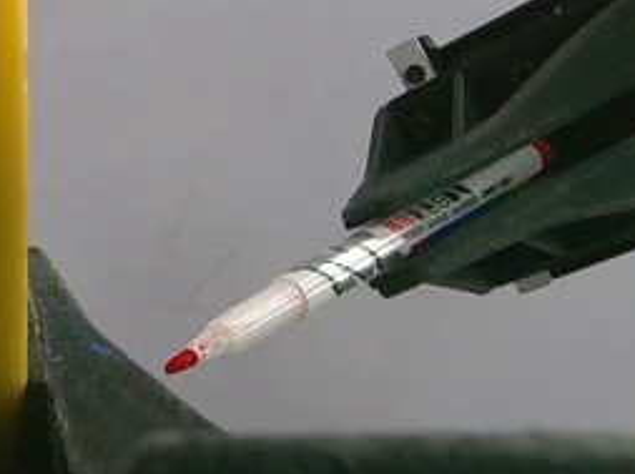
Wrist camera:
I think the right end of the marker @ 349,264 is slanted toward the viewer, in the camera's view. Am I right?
No
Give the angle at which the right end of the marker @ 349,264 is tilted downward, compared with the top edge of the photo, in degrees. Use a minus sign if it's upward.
-30
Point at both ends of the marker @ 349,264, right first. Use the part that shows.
551,148 and 164,369
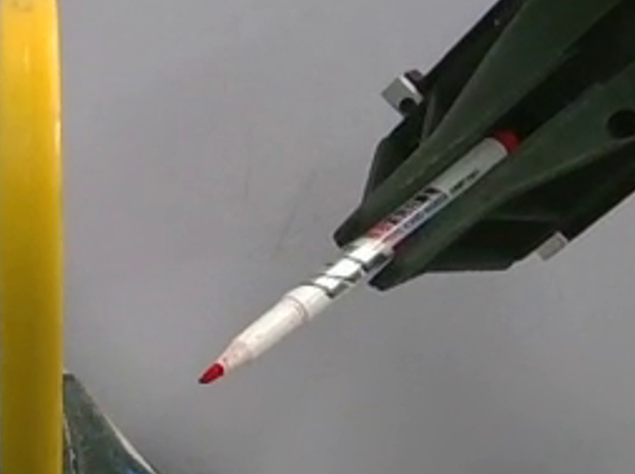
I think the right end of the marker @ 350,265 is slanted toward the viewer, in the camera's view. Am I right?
No
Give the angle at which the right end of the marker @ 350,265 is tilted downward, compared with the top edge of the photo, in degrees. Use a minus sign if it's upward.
-39
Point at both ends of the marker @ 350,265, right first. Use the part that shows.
512,135 and 201,385
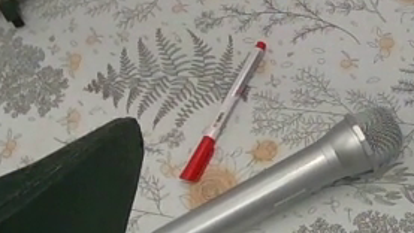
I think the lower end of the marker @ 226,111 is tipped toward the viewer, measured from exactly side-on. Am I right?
Yes
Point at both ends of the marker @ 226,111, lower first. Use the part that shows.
187,182 and 263,42
